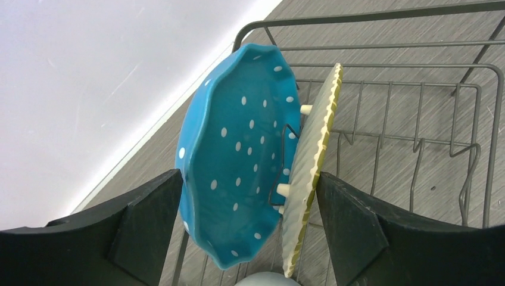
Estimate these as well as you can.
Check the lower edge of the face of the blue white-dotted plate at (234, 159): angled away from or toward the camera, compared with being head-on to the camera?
away from the camera
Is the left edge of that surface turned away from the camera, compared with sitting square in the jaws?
no
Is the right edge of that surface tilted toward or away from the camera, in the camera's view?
away from the camera
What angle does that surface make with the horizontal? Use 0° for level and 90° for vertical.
87°
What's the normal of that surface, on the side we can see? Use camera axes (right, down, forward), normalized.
x=0.86, y=0.12, z=-0.50
